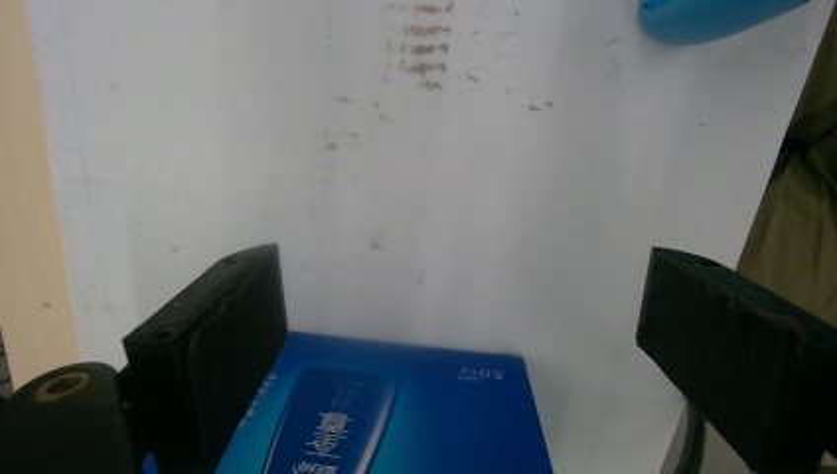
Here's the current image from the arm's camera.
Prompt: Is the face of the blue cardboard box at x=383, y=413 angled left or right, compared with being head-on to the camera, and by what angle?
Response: right by 5°

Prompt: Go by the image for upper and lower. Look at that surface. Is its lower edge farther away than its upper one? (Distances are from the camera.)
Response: nope

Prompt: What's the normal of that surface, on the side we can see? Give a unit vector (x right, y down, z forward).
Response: (0.10, -0.95, -0.31)

